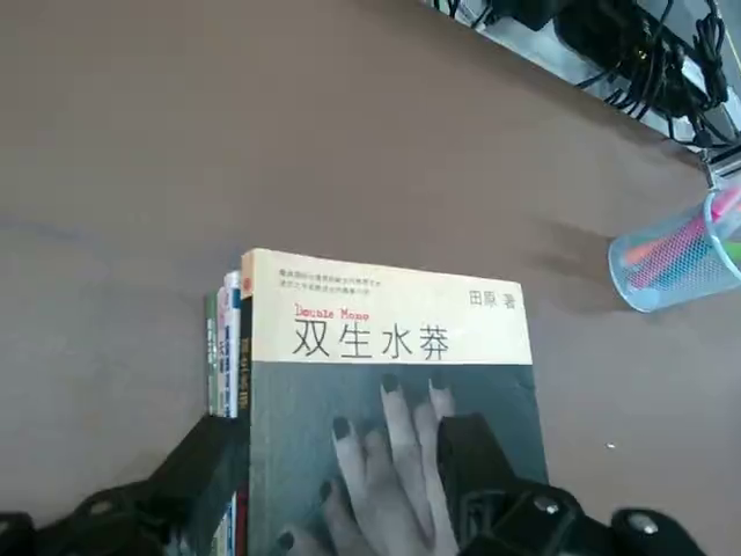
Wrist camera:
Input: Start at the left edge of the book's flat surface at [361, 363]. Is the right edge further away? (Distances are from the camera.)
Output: Yep.
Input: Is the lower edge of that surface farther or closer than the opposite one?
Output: Closer.
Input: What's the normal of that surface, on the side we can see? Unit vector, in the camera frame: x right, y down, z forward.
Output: [0.49, -0.30, -0.82]
